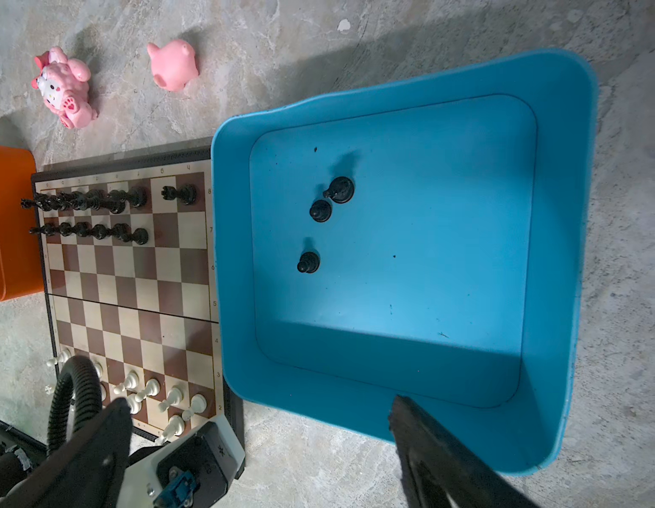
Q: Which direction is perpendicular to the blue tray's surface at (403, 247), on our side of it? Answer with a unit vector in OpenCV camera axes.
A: (-0.23, 0.13, -0.97)
